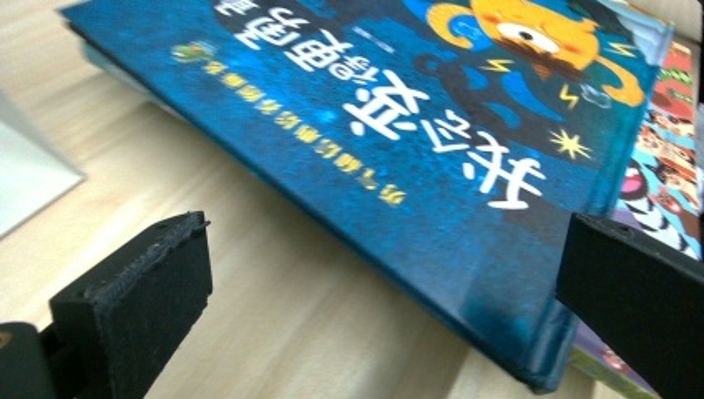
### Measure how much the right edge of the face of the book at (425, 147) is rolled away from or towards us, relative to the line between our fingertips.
9° away from us

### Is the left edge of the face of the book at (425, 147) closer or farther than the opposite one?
closer

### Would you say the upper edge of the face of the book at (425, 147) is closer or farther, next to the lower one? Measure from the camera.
farther

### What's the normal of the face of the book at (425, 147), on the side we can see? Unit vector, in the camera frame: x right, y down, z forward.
[0.16, -0.56, -0.81]

